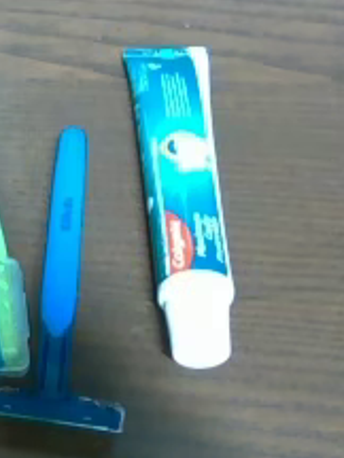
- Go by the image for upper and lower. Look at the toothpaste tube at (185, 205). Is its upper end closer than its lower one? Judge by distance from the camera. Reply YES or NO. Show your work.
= Ends: upper (166, 40); lower (203, 368)
Axis, lower to upper (right, down, forward): [-0.08, -0.79, 0.60]
Result: NO
